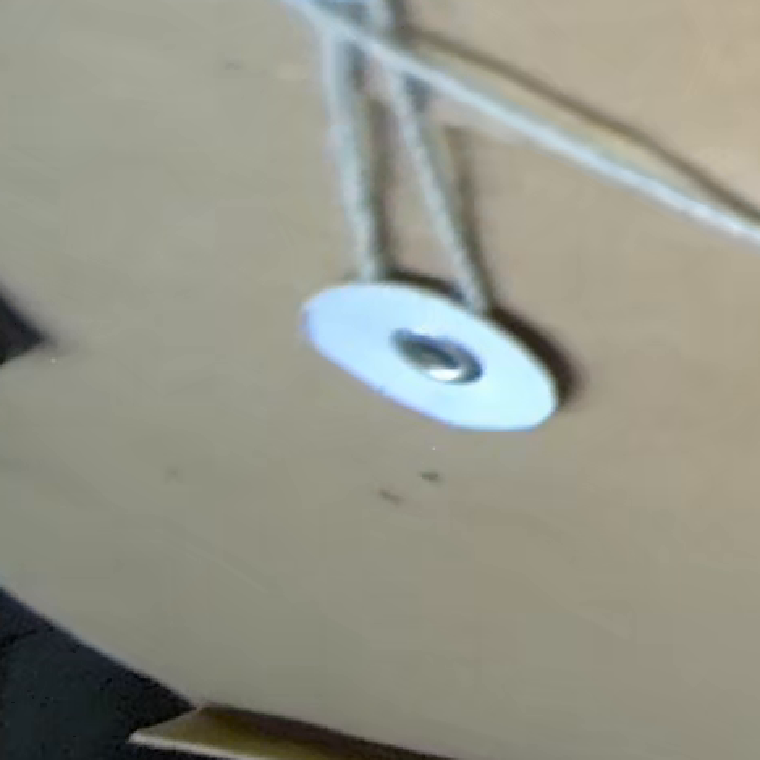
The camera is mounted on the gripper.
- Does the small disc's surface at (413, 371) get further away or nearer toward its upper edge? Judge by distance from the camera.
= nearer
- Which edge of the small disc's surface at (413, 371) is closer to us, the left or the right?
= the right edge
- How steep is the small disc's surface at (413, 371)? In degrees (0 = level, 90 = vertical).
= 68 degrees
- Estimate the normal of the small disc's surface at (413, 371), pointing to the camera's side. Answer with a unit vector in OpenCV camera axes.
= (-0.52, 0.80, -0.29)
